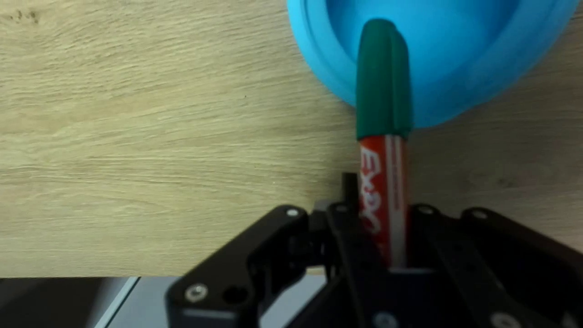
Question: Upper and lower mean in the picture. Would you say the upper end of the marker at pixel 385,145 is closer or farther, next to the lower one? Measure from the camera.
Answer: Farther

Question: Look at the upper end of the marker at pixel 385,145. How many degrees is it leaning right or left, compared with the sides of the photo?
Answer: 0 degrees

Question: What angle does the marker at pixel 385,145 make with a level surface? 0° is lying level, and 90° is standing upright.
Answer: 37 degrees

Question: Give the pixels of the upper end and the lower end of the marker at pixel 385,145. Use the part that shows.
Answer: 385,18 and 385,267

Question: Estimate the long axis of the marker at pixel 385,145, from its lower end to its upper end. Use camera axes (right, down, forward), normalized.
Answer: [0.03, -0.99, 0.11]

